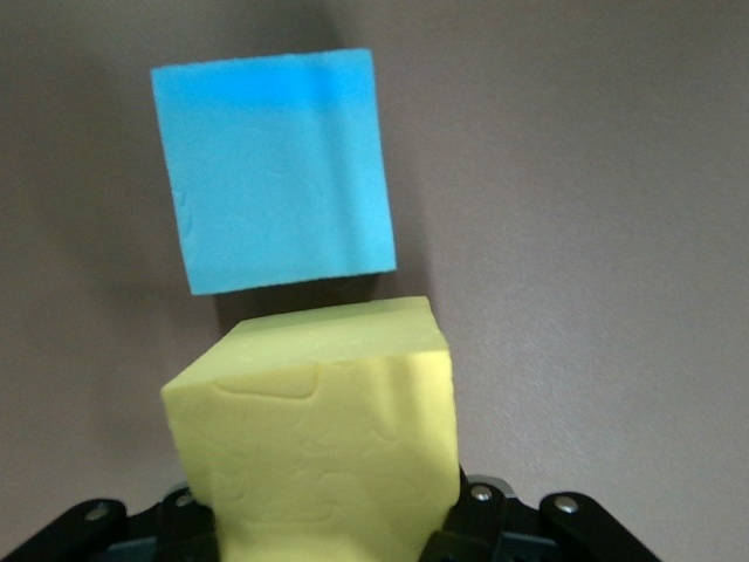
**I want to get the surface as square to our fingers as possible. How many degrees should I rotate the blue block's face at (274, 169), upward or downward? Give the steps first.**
Normal (right, down, forward): (0.02, 0.16, -0.99)
Fingers: (0.00, -0.11, 0.99)
Result: turn it up by 3 deg

